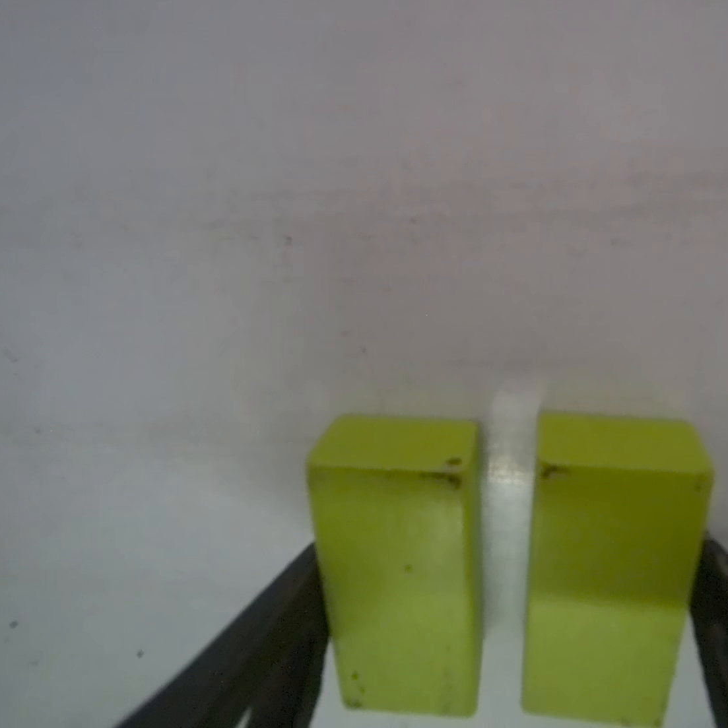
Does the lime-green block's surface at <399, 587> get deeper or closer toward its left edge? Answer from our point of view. deeper
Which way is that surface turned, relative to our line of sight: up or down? down
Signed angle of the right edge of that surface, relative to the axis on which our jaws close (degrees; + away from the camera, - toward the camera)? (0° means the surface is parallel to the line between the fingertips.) -3
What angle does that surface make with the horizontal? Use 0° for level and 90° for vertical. 3°
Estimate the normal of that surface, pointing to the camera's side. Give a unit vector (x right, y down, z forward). (-0.32, 0.41, -0.85)
